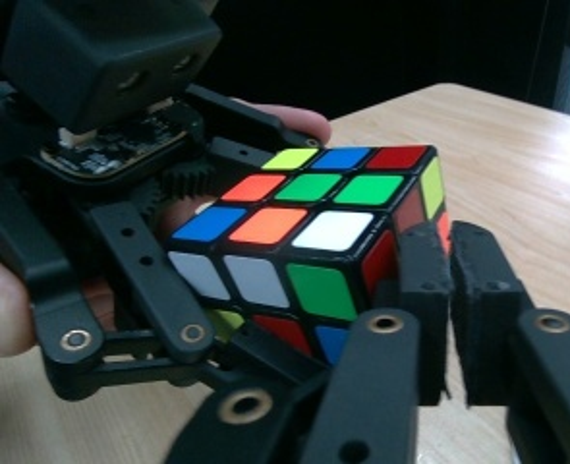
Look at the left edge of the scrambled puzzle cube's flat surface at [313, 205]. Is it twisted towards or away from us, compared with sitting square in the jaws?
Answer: away from us
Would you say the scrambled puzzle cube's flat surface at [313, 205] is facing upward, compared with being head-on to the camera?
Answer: yes
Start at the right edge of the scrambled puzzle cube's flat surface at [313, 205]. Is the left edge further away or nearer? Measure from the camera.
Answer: further away
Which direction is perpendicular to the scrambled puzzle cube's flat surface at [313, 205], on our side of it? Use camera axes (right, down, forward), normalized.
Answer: x=-0.30, y=-0.80, z=-0.52
